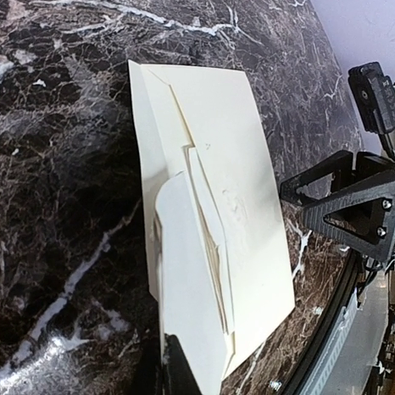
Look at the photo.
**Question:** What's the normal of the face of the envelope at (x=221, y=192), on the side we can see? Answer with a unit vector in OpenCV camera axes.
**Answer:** (0.70, -0.09, -0.71)

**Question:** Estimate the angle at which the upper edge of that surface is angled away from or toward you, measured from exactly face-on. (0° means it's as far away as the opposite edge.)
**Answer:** 9 deg away from me

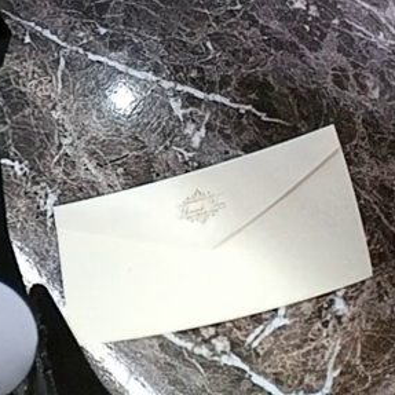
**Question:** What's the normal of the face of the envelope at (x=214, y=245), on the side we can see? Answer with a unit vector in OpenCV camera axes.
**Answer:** (-0.08, -0.15, -0.99)

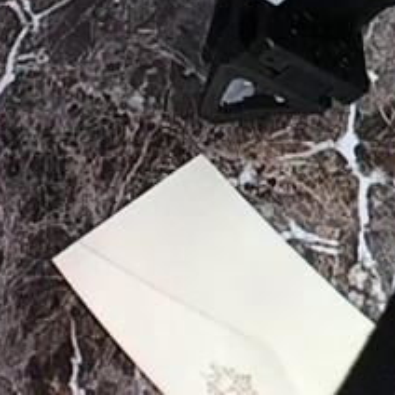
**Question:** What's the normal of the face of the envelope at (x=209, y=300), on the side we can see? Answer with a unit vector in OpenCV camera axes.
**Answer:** (0.03, -0.38, -0.92)

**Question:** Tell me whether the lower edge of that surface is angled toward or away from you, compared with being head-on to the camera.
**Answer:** toward me

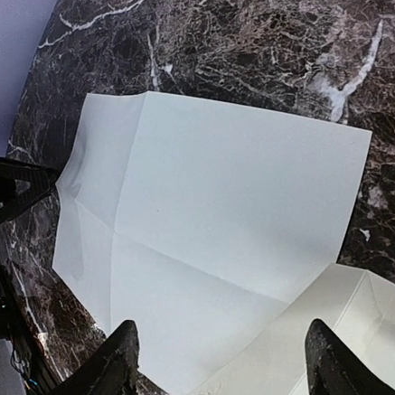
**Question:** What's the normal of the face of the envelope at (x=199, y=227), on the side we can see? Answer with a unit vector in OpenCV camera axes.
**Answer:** (-0.64, -0.05, -0.77)

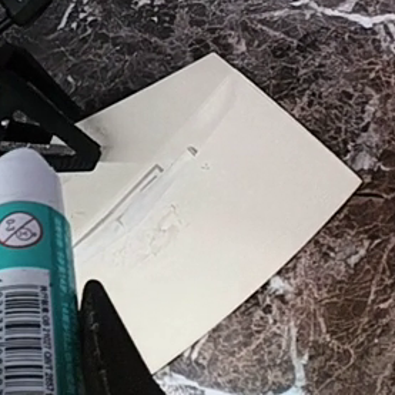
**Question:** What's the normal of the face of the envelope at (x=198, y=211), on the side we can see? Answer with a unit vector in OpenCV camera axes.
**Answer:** (-0.35, -0.18, -0.92)

